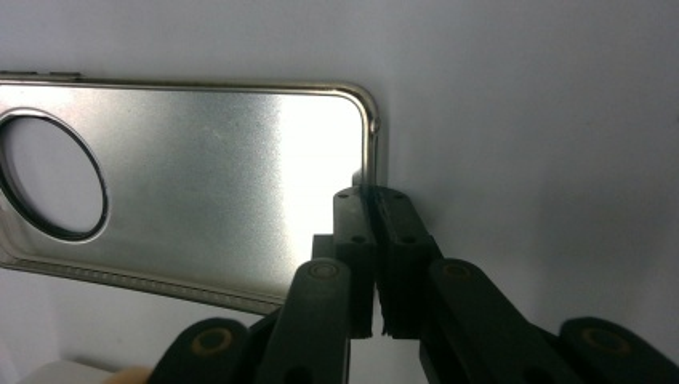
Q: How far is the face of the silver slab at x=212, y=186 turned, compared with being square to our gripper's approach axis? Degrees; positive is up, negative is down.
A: -2
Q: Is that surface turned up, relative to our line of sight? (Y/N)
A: N
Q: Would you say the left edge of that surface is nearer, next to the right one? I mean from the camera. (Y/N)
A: N
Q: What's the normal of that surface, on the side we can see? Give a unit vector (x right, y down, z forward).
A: [-0.27, 0.34, -0.90]
